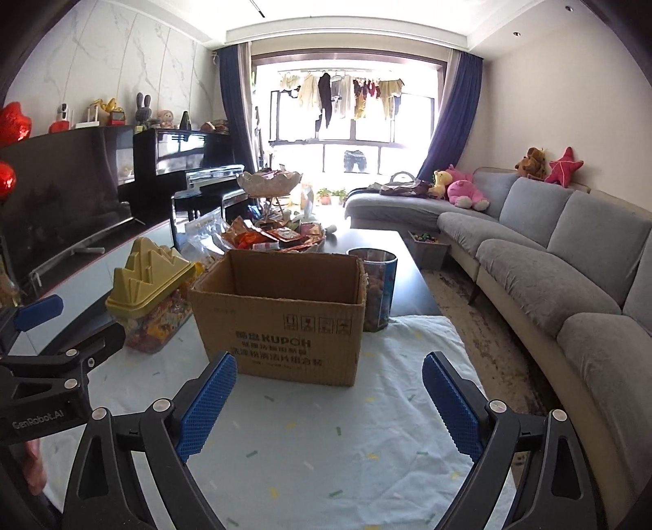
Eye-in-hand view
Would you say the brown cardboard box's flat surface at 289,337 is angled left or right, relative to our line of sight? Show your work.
Normal (right, down, forward): [-0.11, 0.43, -0.90]
Result: left

